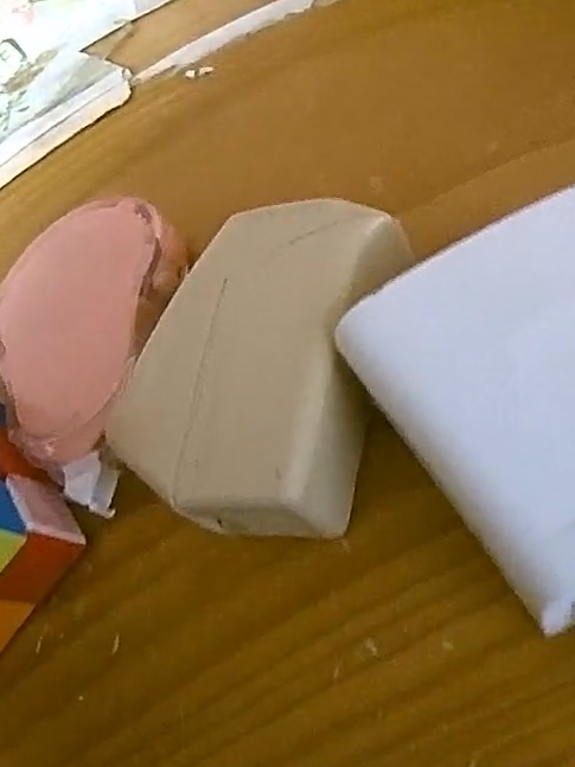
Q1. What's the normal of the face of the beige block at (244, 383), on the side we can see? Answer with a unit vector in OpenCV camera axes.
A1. (-0.45, -0.36, -0.82)

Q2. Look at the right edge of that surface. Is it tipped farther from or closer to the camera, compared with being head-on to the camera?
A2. Closer.

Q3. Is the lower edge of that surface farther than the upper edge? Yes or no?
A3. No.

